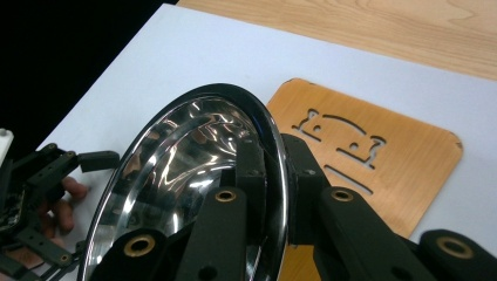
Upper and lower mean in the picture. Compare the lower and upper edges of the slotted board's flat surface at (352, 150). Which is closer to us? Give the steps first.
Normal (right, down, forward): (-0.45, -0.42, -0.79)
Result: The lower edge
